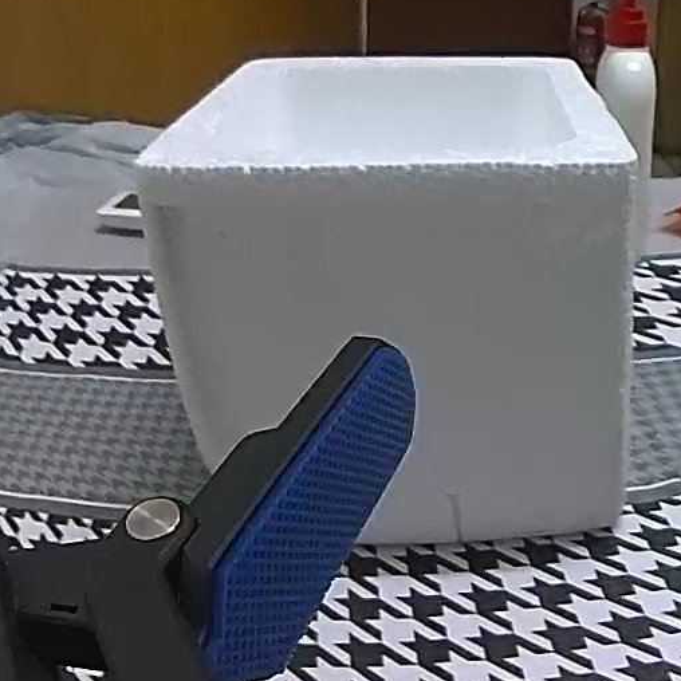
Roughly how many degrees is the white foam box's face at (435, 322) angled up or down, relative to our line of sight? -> 29 degrees down
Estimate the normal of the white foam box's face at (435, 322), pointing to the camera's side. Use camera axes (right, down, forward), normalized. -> x=-0.11, y=0.50, z=-0.86
